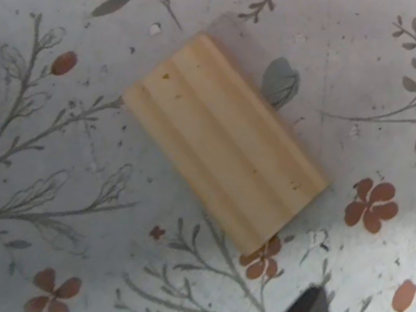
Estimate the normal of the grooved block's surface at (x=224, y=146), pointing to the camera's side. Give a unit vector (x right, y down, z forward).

[-0.31, -0.01, -0.95]

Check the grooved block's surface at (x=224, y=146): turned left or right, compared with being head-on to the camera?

Left

